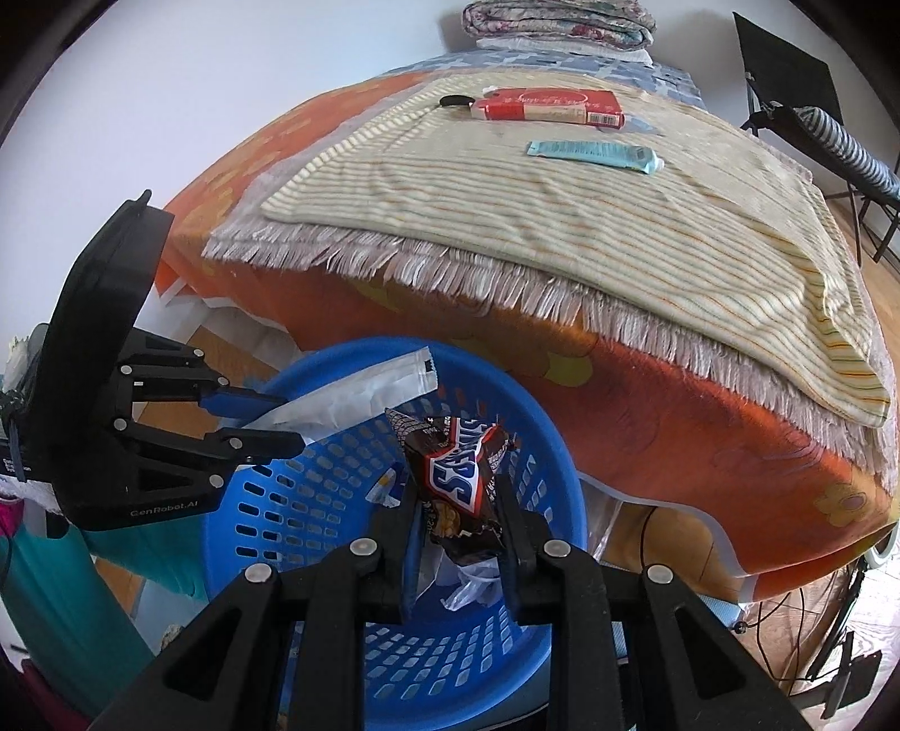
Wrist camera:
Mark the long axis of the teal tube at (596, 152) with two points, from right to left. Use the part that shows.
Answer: (664, 163) and (527, 148)
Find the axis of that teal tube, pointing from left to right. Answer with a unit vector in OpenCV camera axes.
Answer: [0.92, 0.15, -0.37]
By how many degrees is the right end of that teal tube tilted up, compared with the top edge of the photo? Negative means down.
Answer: -6
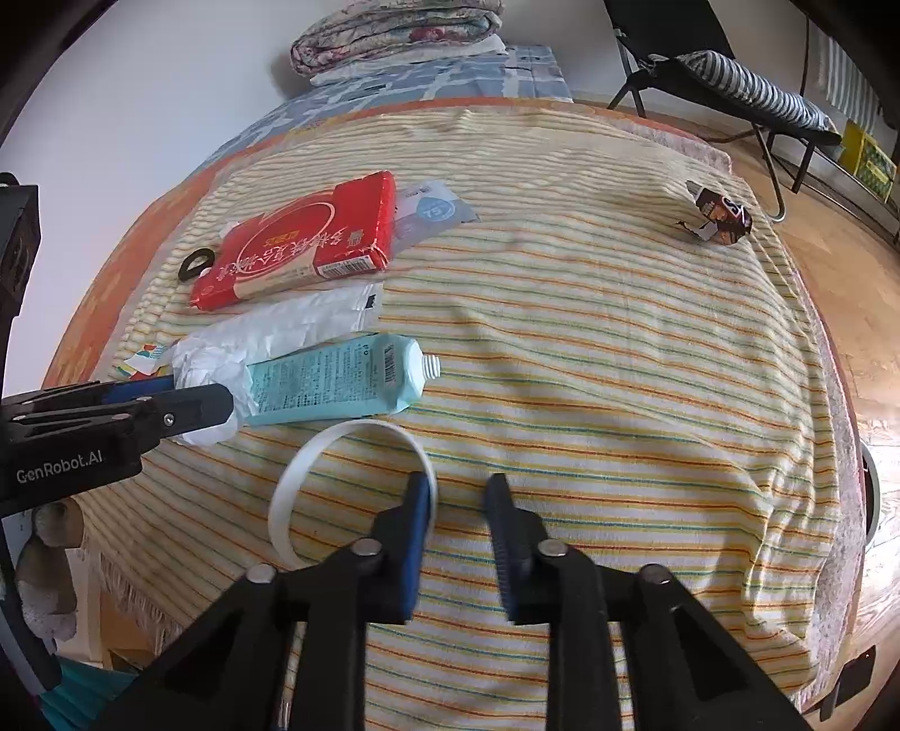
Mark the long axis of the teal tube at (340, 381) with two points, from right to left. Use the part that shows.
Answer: (439, 364) and (243, 399)
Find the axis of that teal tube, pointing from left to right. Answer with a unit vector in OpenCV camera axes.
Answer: [0.97, -0.15, -0.20]
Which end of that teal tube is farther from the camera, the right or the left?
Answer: left
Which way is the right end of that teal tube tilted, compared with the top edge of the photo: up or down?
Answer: up
